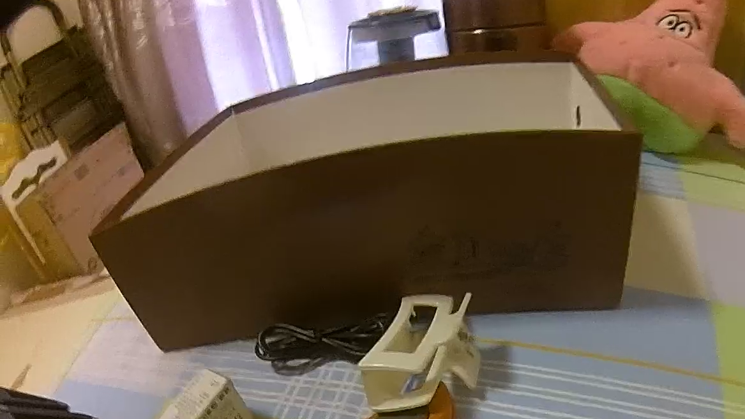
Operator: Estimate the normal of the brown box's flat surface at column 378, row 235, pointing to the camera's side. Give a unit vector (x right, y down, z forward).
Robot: x=-0.18, y=0.49, z=-0.85
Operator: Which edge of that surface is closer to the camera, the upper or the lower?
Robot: the upper edge
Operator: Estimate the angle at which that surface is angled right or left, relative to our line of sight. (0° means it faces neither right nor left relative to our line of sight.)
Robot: left by 11°
